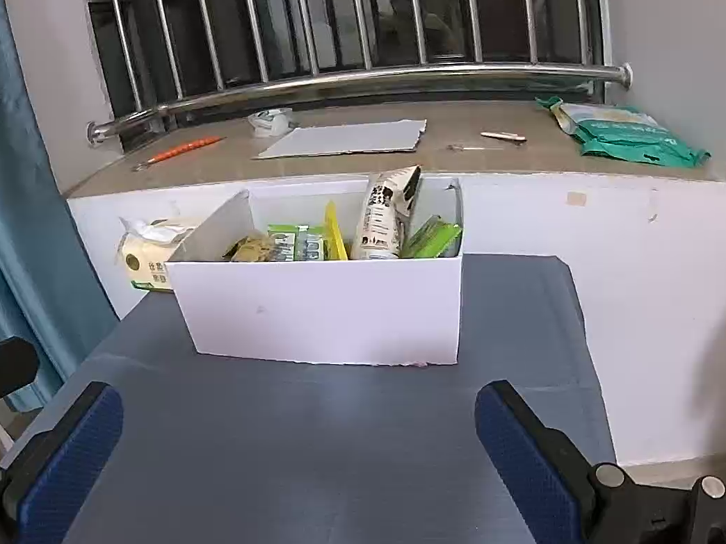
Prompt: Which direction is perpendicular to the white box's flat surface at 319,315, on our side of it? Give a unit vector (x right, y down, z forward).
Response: x=-0.12, y=0.53, z=-0.84

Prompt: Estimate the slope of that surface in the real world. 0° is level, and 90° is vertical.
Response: 90 degrees

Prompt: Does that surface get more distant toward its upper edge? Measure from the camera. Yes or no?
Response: no

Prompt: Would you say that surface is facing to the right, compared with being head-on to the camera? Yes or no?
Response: no

